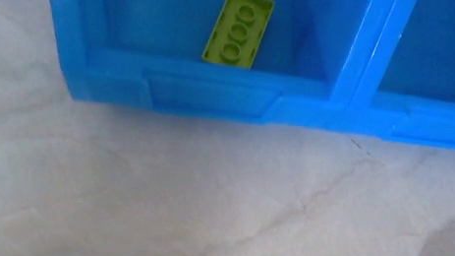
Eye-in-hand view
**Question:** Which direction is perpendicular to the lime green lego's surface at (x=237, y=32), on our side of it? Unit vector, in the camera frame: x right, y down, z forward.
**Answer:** [0.20, -0.42, -0.89]

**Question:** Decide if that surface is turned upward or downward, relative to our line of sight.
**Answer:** Upward.

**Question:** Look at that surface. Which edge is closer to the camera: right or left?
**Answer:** The left edge.

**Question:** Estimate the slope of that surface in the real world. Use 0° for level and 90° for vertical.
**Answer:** 1°.

